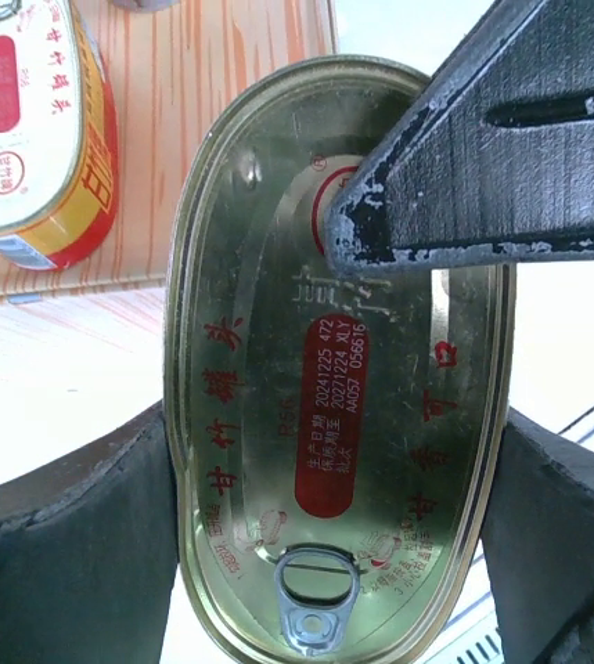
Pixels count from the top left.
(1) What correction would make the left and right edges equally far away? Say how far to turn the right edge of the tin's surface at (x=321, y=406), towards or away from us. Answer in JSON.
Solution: {"turn": "away", "degrees": 6}
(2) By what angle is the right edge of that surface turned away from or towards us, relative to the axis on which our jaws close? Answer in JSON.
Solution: {"direction": "towards", "degrees": 4}
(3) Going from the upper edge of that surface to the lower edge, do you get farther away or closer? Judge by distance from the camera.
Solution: farther away
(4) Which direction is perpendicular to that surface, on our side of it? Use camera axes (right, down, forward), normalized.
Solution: [-0.15, 0.13, -0.98]
